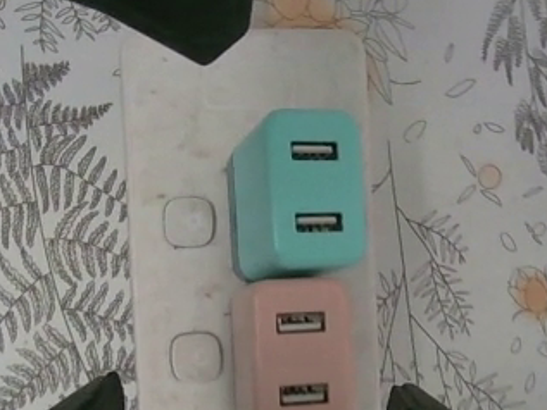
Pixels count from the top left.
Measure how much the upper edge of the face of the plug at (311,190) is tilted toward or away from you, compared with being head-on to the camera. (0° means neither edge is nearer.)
Away from me by 12 deg

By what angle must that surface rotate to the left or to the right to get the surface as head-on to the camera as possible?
Turn it to the left by 19 deg

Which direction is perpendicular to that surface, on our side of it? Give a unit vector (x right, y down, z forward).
x=0.27, y=-0.18, z=-0.95

